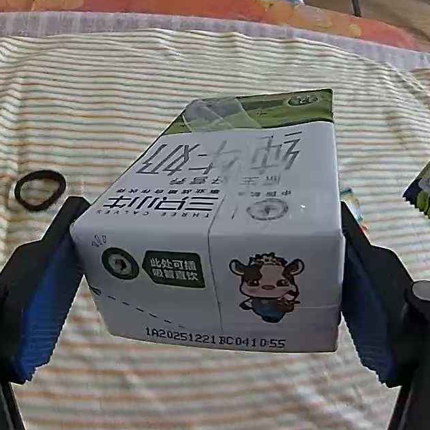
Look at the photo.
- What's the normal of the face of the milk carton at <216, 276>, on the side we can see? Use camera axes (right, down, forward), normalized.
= [-0.23, 0.50, -0.84]
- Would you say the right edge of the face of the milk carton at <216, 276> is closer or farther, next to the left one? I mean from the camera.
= Closer
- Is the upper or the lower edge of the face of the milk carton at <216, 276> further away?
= Lower
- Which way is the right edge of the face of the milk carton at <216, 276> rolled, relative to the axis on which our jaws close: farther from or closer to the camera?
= Closer
